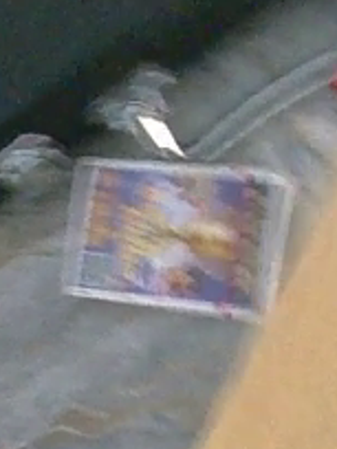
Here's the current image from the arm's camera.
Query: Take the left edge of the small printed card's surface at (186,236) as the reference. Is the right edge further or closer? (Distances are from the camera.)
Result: closer
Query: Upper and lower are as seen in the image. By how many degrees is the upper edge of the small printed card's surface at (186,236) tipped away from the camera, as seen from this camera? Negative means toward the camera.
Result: 10
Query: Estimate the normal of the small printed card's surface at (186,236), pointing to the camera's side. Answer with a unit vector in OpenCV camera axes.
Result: [-0.28, -0.18, -0.94]
